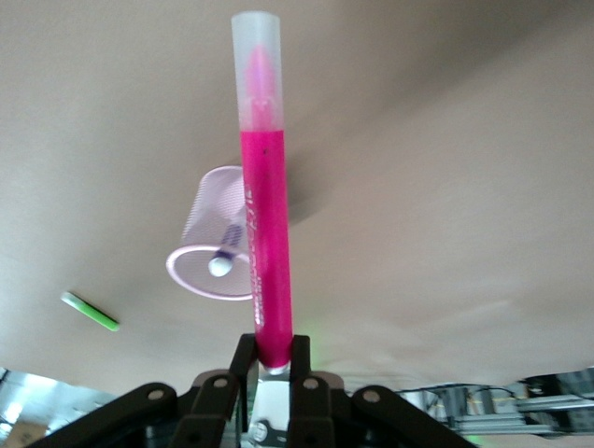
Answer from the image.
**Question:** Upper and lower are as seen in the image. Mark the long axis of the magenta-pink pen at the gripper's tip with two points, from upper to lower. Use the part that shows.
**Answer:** (255, 11) and (274, 372)

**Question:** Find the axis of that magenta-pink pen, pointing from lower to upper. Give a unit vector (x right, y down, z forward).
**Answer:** (-0.03, -0.95, -0.30)

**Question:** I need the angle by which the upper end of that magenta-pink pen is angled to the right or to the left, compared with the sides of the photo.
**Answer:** Left by 3 degrees.

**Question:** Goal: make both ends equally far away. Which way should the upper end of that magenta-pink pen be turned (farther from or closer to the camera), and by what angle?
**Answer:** Turn it farther from the camera by 16 degrees.

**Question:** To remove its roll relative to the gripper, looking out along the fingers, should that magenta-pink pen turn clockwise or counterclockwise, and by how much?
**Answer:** Turn it CW by 1 degree.

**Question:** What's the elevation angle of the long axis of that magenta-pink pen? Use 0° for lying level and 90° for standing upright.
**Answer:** 34 degrees.

